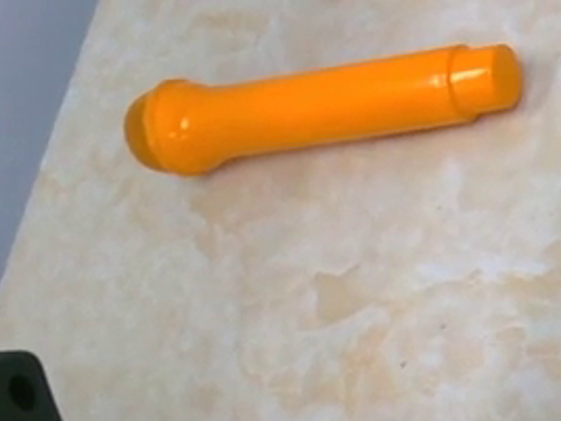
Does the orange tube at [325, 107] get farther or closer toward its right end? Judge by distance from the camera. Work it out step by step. Ends: right [520, 75]; left [127, 142]
Axis, left to right (right, down, forward): [0.74, -0.09, -0.66]
Result: Closer
